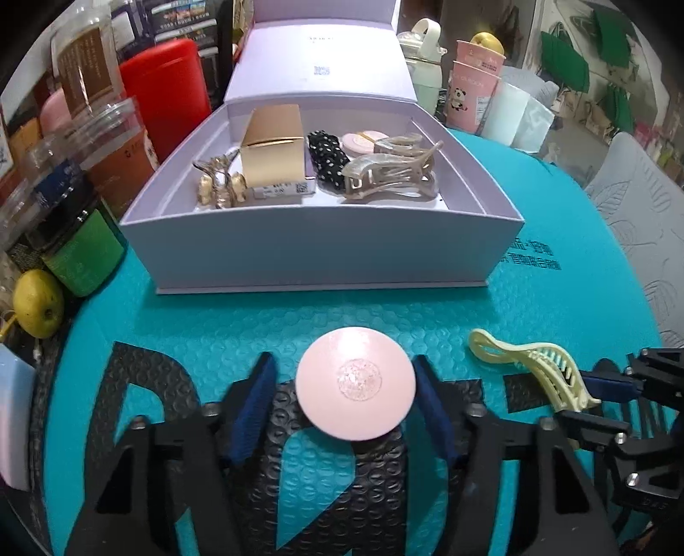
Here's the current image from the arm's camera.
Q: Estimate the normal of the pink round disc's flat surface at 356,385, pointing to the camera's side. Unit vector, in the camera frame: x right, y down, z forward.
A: x=0.02, y=-0.53, z=-0.85
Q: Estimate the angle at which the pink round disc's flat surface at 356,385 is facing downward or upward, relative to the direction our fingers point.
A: 45 deg up.
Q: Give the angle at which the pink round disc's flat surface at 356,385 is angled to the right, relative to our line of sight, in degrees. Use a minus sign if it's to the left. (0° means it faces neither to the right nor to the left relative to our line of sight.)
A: 4
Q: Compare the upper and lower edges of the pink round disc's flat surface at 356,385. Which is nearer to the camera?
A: Lower.
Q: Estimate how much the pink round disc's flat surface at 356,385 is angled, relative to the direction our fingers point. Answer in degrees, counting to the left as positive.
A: 0
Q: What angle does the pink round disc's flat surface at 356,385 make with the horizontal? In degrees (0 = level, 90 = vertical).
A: 5 deg.
